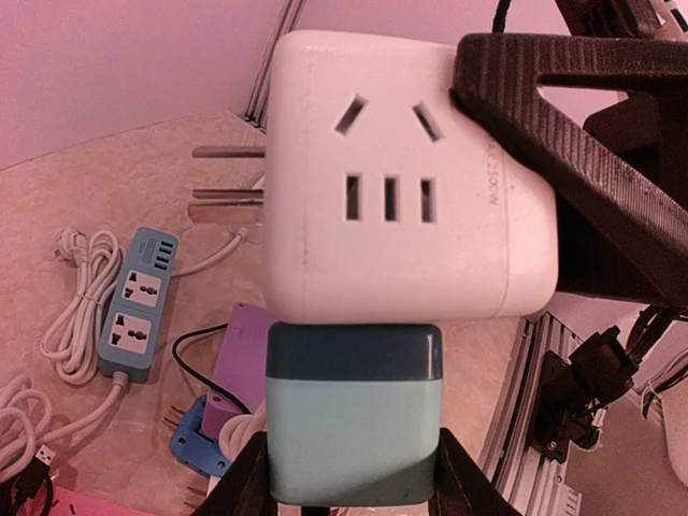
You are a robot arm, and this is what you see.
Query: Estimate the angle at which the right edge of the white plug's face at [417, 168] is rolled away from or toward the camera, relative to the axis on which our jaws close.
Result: 6 degrees away from the camera
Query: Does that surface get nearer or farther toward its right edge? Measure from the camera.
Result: Farther
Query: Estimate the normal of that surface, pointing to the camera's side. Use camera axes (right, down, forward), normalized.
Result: (0.10, 0.00, -1.00)
